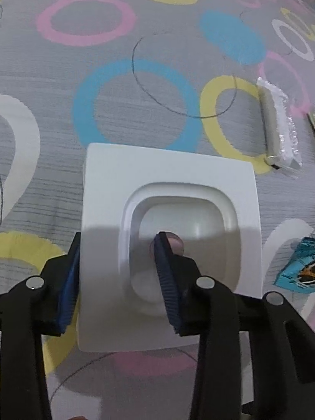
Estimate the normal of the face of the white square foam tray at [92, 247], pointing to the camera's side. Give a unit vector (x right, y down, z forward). (0.32, -0.14, -0.94)
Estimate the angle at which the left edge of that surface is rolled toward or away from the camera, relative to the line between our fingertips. 9° toward the camera
